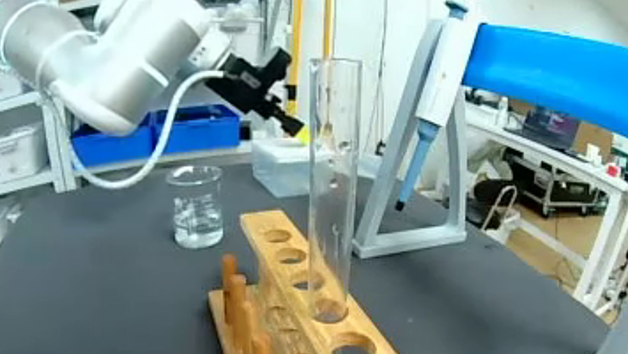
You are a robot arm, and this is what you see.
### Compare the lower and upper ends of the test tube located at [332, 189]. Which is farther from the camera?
lower

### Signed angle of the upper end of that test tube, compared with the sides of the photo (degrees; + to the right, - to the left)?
2

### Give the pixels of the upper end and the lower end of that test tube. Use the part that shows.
[335, 58] and [326, 321]

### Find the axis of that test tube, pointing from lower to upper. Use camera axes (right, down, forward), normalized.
[0.02, -0.95, -0.30]

